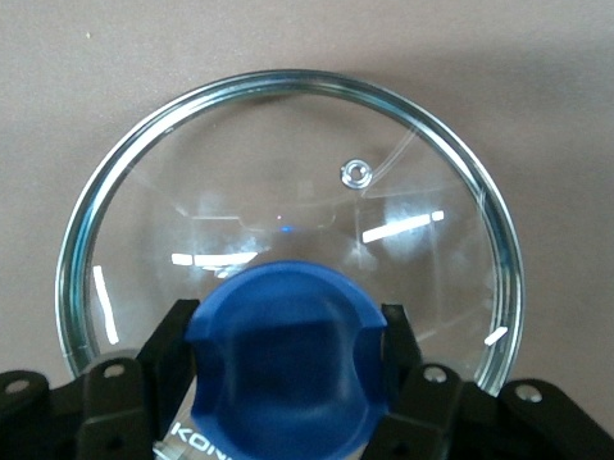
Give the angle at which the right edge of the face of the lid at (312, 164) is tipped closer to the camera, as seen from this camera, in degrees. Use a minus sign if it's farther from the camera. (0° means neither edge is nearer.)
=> 3
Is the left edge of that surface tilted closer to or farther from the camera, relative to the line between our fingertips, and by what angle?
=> 2° farther from the camera.
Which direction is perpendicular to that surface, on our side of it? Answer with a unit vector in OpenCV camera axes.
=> x=-0.06, y=0.22, z=-0.97
